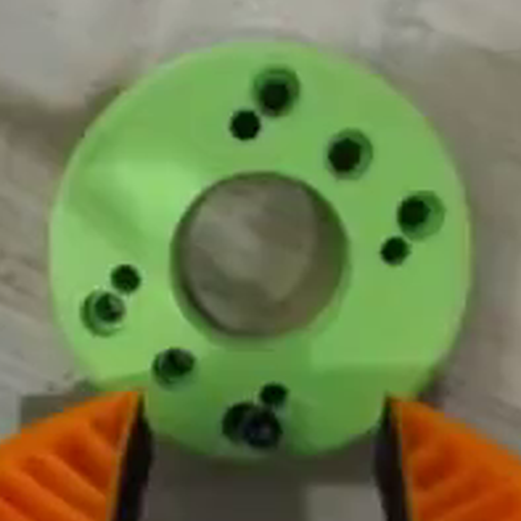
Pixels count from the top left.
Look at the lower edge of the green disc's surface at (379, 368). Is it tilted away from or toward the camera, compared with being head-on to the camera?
away from the camera

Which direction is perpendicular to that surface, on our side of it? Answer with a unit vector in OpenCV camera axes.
[0.04, 0.09, -0.99]

